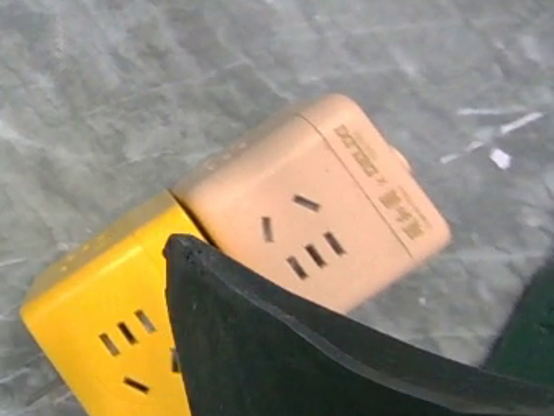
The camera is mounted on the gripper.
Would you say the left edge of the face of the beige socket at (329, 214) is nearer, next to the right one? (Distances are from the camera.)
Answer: Yes
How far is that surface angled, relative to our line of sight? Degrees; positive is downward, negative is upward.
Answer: 4
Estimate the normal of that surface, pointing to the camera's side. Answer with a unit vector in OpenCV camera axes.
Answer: [0.25, 0.07, -0.97]
